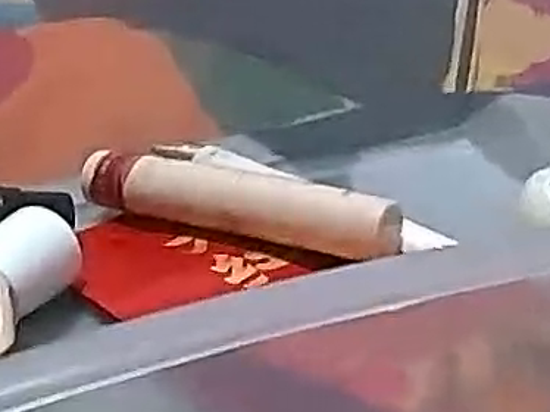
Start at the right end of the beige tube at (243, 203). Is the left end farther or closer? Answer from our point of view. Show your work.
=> Ends: left (83, 174); right (403, 239)
Axis, right to left (right, down, forward): (-0.91, -0.19, 0.37)
Result: farther
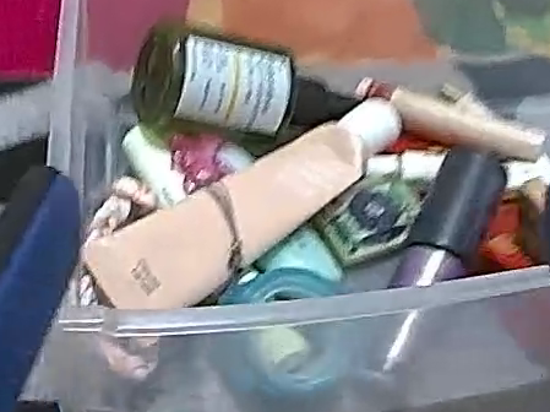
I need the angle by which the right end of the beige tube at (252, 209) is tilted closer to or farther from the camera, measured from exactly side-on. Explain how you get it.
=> Ends: right (397, 114); left (104, 298)
Axis, left to right (right, down, forward): (0.63, -0.42, 0.66)
Result: 42° farther
